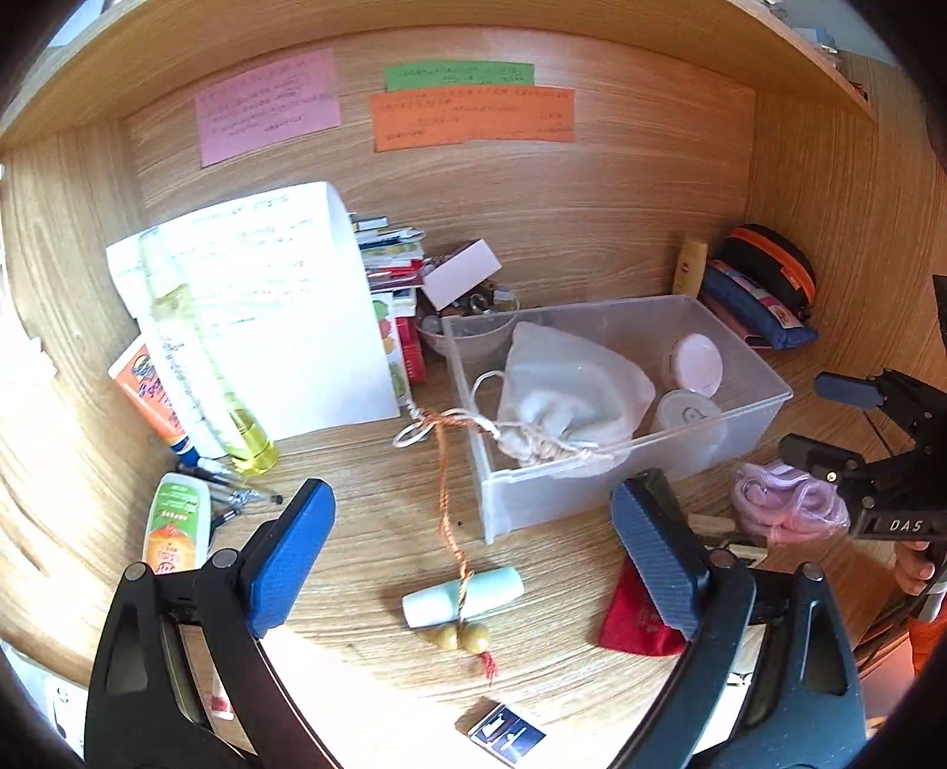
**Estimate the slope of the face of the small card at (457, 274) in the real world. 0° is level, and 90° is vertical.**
73 degrees

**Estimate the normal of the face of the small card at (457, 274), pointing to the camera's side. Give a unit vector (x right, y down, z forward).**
[0.18, 0.39, -0.90]

